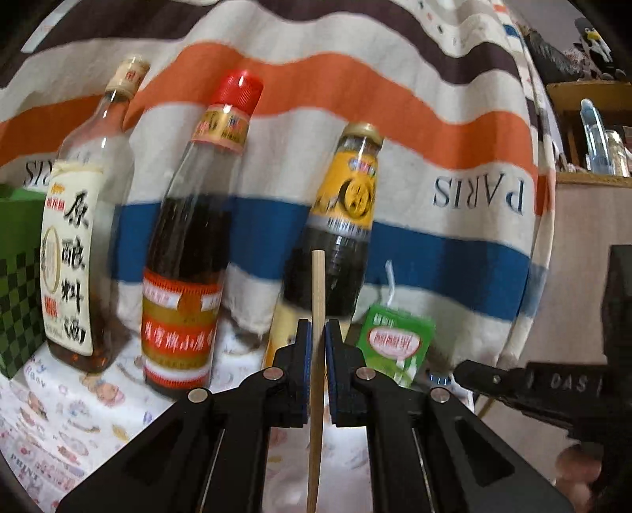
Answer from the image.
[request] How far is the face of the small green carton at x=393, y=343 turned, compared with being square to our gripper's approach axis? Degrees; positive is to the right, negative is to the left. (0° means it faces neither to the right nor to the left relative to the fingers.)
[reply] -24
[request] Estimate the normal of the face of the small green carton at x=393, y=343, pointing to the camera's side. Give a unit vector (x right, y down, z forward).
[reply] (-0.37, -0.07, -0.93)
